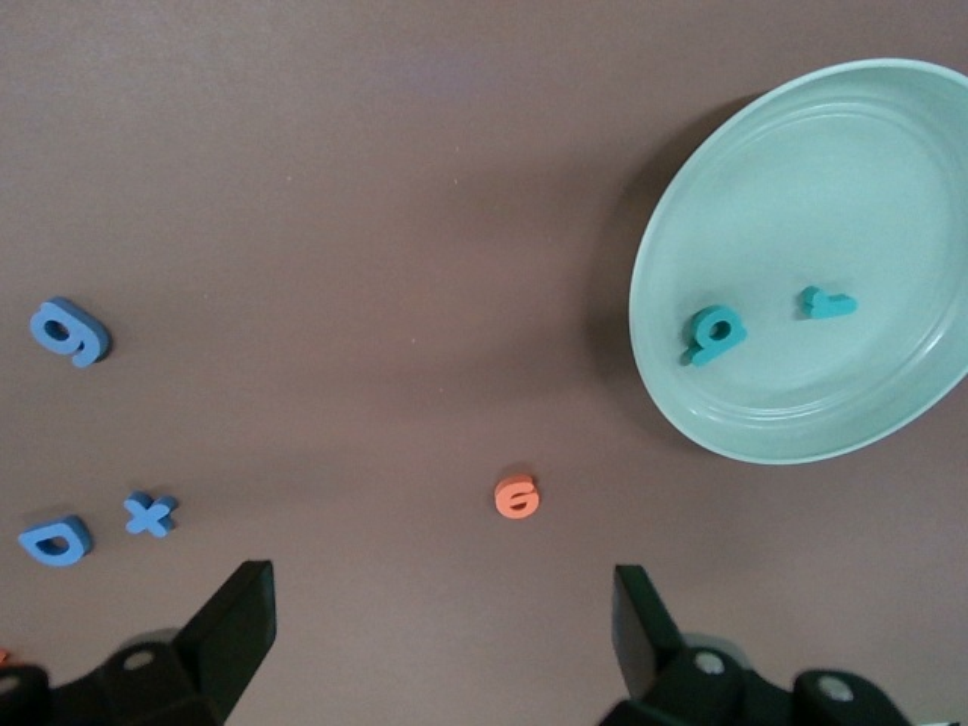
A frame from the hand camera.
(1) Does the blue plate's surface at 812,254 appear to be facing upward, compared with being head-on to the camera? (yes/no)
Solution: no
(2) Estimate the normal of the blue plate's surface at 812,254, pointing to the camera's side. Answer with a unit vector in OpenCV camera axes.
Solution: (0.06, 0.41, -0.91)
